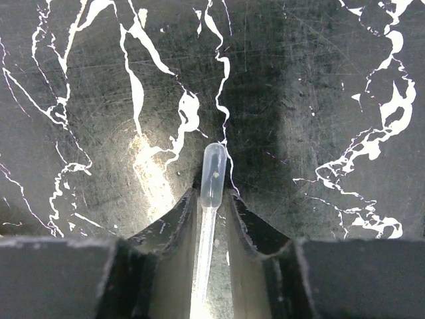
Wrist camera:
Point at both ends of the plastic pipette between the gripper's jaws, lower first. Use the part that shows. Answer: column 200, row 304 and column 216, row 143
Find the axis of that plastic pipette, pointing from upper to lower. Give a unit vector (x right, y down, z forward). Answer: [-0.09, 0.93, 0.36]
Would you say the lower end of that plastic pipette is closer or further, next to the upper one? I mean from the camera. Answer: Further
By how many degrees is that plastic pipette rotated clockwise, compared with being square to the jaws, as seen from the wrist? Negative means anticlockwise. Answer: 7
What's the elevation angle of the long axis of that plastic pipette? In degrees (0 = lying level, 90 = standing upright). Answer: 0 degrees
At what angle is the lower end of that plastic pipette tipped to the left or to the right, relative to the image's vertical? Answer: 6 degrees to the left
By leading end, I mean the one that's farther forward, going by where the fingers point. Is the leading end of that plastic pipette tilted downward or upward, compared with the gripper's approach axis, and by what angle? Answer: 62 degrees upward
